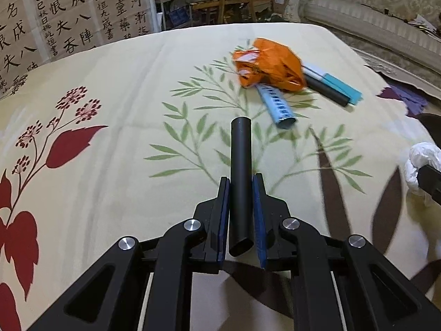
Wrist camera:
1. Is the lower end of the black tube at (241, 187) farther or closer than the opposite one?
closer
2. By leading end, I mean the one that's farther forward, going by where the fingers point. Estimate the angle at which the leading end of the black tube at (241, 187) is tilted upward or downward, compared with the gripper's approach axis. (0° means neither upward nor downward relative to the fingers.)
upward by 32 deg
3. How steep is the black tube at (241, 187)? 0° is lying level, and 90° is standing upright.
1 deg
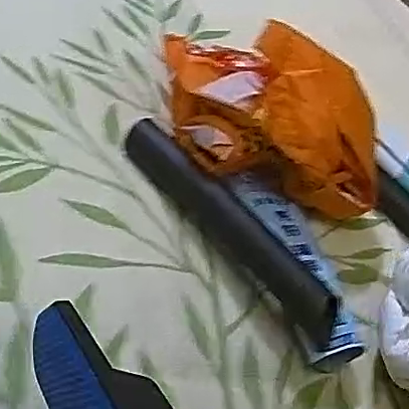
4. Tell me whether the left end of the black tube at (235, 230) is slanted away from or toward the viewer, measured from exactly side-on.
away from the viewer
